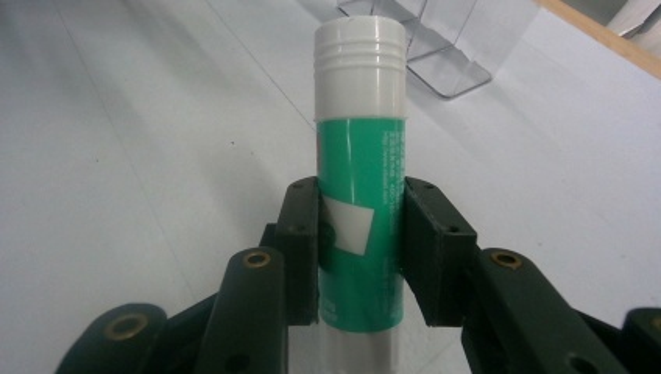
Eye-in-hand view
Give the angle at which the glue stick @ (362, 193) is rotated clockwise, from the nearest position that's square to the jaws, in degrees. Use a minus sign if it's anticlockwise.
0
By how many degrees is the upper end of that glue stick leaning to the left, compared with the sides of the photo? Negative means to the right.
-1
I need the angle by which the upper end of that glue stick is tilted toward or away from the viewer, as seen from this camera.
6° toward the viewer.
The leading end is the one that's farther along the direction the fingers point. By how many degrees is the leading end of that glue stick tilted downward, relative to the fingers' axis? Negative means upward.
-75
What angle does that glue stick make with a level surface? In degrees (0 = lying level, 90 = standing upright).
37°.
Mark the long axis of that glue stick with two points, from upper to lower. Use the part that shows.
(363, 16) and (360, 373)
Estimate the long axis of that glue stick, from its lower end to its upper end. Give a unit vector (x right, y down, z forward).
(0.00, -1.00, -0.06)
